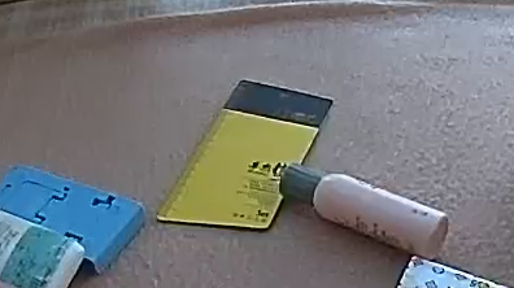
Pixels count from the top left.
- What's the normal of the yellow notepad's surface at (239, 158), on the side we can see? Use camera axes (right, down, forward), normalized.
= [-0.08, -0.75, -0.66]
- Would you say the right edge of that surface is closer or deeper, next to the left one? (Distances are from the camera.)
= closer
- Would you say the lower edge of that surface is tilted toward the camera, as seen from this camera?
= yep
